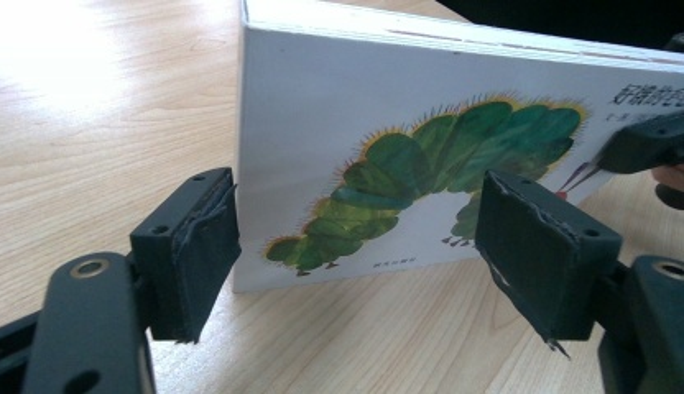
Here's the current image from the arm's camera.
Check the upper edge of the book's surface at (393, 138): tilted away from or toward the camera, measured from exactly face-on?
toward
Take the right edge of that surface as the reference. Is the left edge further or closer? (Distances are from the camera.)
closer
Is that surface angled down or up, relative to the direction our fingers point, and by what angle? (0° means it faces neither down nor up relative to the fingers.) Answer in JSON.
{"direction": "down", "degrees": 37}
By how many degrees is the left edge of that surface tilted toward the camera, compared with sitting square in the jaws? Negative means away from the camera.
16
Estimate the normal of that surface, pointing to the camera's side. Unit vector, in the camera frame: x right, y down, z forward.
(0.29, 0.78, -0.56)
